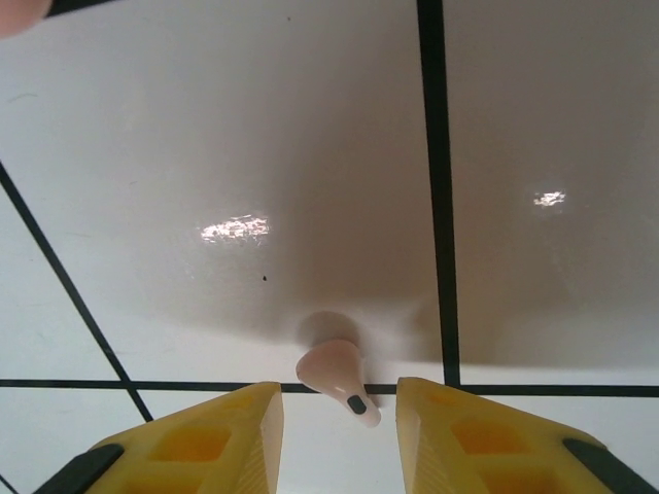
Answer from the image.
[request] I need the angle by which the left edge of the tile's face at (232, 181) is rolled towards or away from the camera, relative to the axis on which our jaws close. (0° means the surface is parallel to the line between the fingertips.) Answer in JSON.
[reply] {"direction": "away", "degrees": 10}
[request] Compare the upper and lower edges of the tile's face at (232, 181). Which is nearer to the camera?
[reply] The upper edge.
